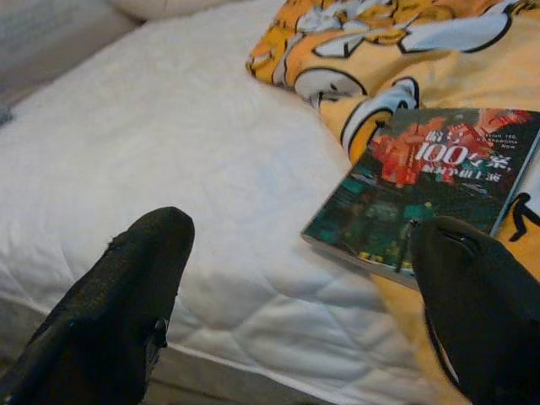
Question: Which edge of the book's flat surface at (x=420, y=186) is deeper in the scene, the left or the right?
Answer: left

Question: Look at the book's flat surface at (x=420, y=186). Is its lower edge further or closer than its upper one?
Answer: closer

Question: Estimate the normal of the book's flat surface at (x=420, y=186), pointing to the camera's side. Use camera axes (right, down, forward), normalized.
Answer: (-0.40, -0.67, -0.63)

